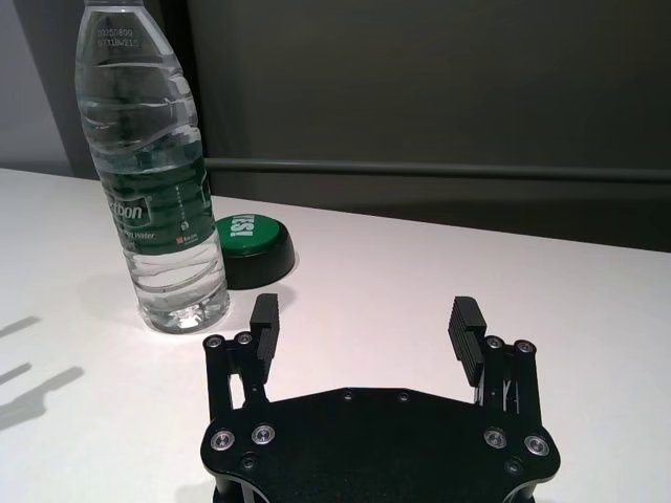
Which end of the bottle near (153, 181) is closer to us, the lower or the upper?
upper
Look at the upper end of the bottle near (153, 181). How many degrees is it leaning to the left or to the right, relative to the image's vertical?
14 degrees left
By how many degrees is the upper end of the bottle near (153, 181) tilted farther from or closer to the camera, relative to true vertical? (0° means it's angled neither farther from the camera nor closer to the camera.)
2 degrees farther
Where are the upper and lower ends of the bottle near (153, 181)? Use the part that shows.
(109, 0) and (190, 332)
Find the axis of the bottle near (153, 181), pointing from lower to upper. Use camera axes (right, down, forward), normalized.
x=-0.02, y=-0.88, z=-0.48
